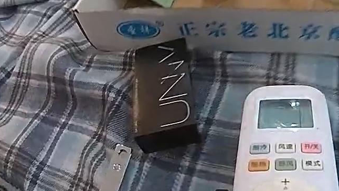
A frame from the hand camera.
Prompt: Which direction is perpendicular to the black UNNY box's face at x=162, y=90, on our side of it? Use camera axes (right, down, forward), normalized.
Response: [-0.26, -0.61, -0.74]

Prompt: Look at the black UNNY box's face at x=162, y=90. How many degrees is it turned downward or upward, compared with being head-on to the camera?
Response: Up by 41 deg

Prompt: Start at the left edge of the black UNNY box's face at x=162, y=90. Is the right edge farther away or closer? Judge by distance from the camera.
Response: Closer

